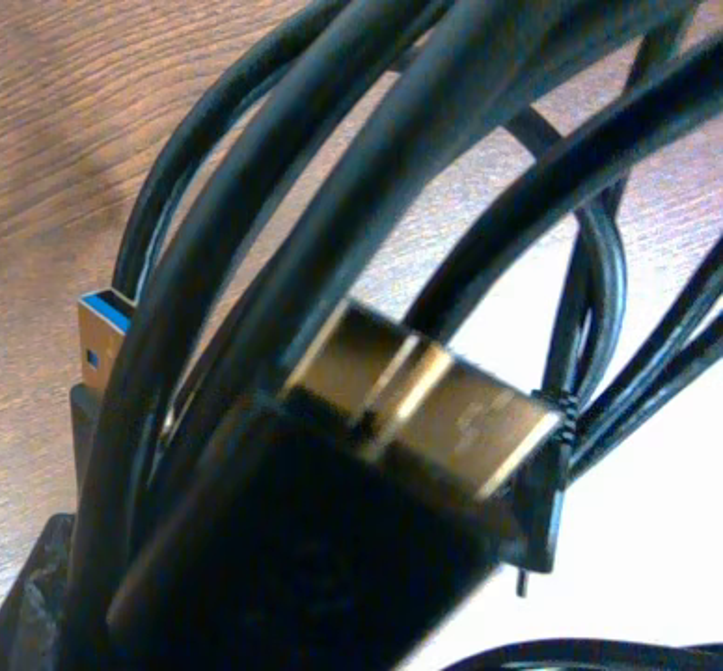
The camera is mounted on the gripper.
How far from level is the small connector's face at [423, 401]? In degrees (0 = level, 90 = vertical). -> 16 deg
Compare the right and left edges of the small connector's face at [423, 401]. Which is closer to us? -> left
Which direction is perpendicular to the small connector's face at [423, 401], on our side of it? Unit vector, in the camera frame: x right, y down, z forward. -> (0.16, 0.04, -0.99)
